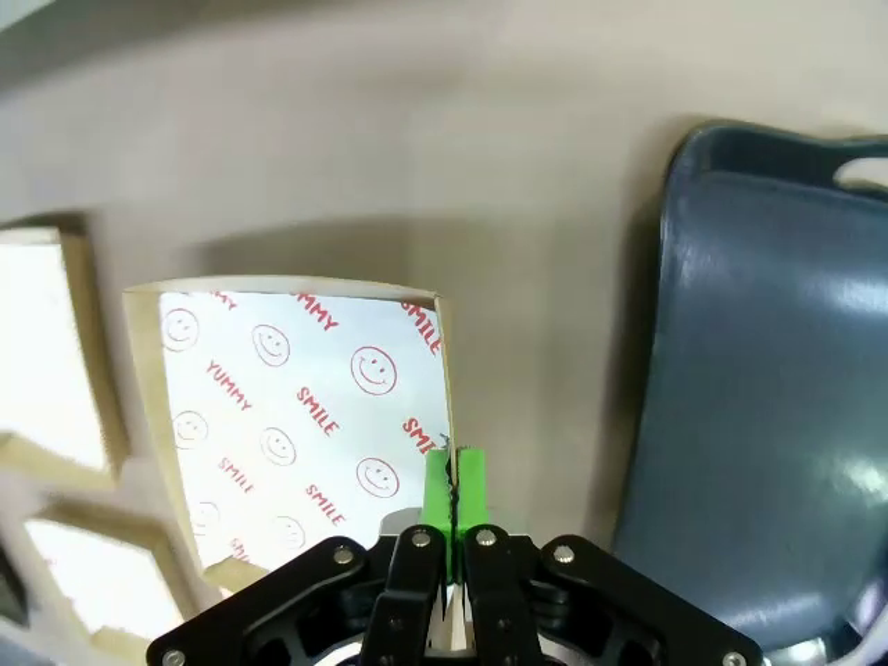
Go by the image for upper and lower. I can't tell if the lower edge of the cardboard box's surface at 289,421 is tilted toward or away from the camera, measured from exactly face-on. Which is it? away
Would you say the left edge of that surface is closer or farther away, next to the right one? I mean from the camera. farther away
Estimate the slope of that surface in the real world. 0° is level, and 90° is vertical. 11°
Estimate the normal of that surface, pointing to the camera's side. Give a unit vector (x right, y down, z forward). [-0.23, 0.27, -0.94]
